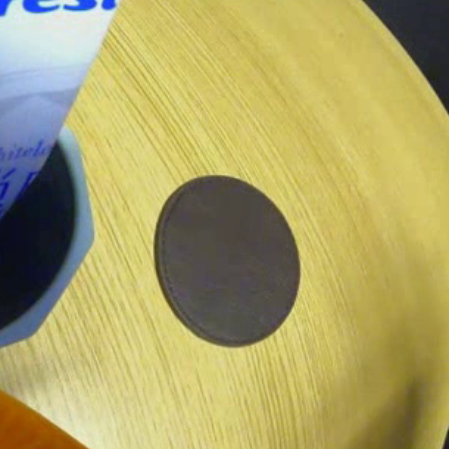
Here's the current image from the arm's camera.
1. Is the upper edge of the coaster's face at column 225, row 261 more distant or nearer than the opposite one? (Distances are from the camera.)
More distant
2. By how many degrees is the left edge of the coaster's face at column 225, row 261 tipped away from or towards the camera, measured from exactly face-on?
Towards by 40°
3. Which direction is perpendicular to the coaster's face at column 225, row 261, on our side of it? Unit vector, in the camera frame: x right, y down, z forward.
[0.62, -0.27, -0.74]
